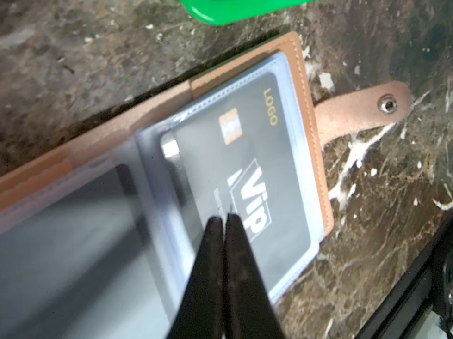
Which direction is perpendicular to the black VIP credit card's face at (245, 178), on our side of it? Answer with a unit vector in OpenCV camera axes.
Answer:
(0.59, 0.31, -0.75)
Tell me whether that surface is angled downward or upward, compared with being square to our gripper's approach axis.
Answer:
Up.
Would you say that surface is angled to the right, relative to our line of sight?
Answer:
Yes.
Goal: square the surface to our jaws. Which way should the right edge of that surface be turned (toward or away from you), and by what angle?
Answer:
Turn it toward me by 34°.
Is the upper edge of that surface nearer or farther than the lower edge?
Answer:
Nearer.
